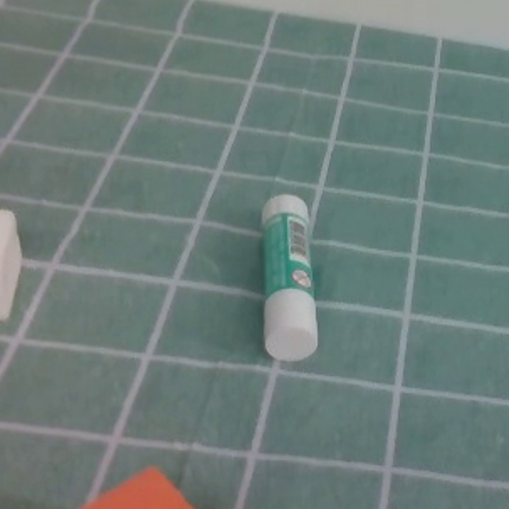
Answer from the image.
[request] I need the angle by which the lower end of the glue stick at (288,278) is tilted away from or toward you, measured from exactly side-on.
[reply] Toward by 48°
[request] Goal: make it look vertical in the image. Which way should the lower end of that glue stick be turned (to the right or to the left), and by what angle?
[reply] Turn it left by 2°
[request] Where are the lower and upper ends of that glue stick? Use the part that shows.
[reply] (290,360) and (285,195)
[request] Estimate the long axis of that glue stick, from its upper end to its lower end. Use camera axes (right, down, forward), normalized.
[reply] x=0.00, y=0.66, z=-0.75
